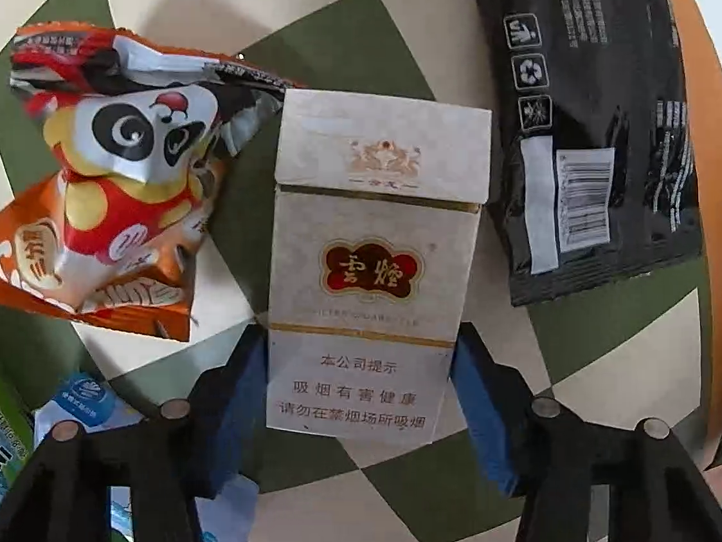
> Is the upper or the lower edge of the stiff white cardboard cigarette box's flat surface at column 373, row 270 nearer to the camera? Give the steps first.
Normal (right, down, forward): (-0.02, 0.35, -0.94)
Result: upper
